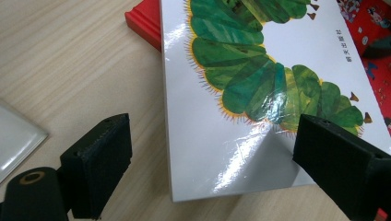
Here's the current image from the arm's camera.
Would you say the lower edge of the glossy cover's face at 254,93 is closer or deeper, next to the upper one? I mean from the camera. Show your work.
Normal (right, down, forward): [0.18, -0.30, -0.94]
Result: Closer
